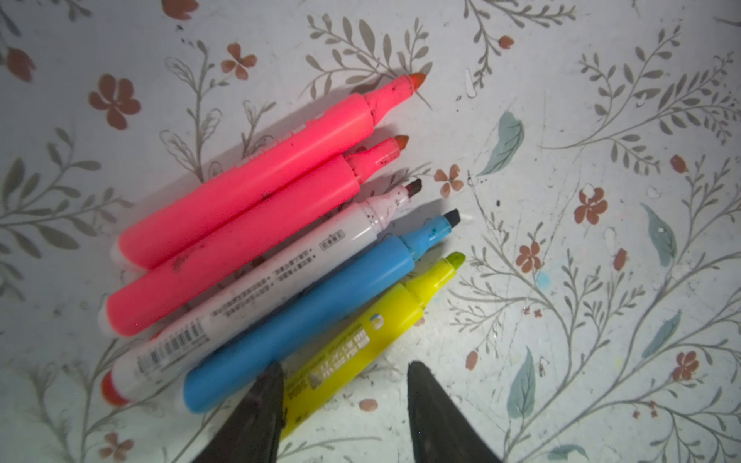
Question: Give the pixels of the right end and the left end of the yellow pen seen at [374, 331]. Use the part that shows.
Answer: [461, 252] and [273, 421]

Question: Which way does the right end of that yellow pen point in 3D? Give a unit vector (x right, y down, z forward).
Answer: (0.77, -0.61, 0.16)

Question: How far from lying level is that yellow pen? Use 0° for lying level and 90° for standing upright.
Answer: 4°

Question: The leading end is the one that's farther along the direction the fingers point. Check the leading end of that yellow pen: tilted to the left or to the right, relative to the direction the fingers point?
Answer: To the right

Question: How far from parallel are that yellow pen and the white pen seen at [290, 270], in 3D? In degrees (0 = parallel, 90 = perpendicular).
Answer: 6°

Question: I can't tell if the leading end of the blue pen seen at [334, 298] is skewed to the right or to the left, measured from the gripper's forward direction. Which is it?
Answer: To the right

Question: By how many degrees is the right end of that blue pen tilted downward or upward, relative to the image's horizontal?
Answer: 34° upward

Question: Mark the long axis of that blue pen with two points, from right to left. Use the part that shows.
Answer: [458, 212] and [177, 405]

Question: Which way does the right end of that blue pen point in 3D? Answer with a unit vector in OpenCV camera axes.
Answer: (0.84, -0.54, 0.11)

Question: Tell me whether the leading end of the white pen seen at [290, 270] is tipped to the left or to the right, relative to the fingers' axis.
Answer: To the right

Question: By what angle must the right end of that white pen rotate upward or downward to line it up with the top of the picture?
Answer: Turn it 34° downward

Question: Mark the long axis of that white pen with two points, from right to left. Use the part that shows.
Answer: [421, 181] and [104, 397]

